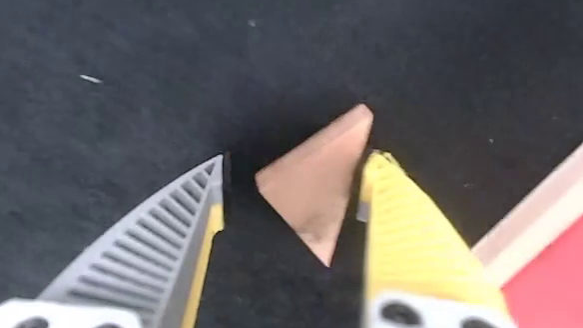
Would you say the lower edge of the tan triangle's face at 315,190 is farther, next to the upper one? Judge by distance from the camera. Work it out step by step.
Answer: Normal (right, down, forward): x=0.18, y=0.54, z=-0.82
Result: yes
